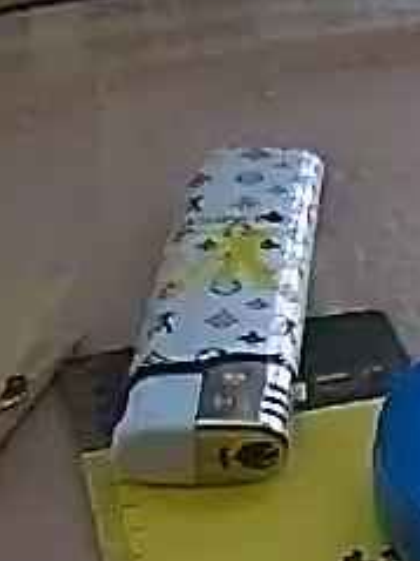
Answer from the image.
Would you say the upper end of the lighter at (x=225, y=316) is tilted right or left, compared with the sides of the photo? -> right
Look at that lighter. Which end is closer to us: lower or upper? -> the lower end
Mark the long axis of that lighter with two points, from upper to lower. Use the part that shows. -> (x=267, y=141) and (x=188, y=492)
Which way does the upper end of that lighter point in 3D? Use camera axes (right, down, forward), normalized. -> [0.12, -0.55, 0.83]
